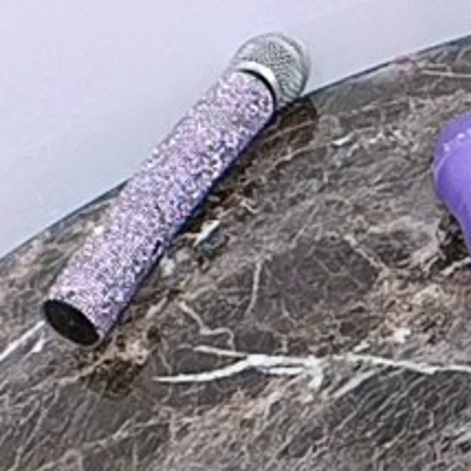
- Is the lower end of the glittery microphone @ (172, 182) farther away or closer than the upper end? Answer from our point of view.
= closer
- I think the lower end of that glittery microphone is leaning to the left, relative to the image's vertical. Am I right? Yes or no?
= yes
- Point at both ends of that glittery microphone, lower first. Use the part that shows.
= (62, 335) and (299, 44)
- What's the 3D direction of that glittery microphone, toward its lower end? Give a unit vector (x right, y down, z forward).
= (-0.45, 0.65, -0.61)
